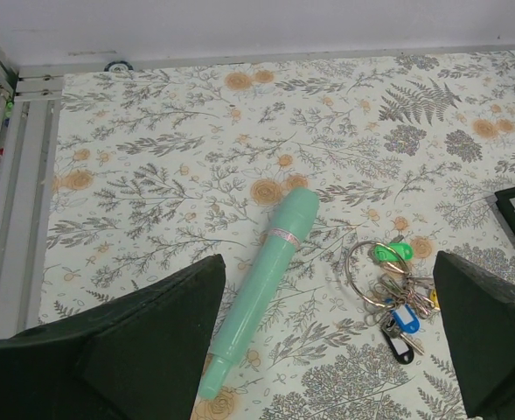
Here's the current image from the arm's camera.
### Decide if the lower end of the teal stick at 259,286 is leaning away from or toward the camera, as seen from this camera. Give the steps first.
Ends: lower 204,398; upper 307,189
Axis, upper to lower (right, down, forward): (-0.45, 0.82, -0.36)
Result: toward

